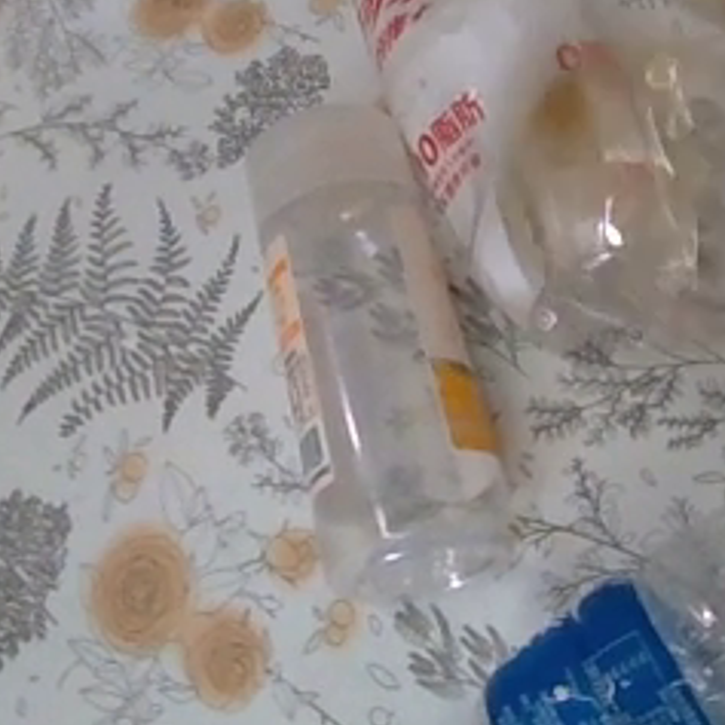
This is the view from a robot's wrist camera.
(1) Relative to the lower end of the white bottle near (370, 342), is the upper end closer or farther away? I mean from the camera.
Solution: Farther away
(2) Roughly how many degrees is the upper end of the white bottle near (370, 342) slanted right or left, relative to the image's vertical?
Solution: 13° left
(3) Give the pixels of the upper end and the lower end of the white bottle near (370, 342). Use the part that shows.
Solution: (315, 108) and (430, 595)
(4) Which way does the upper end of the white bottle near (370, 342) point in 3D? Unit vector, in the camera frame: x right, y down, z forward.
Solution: (-0.20, -0.88, 0.43)
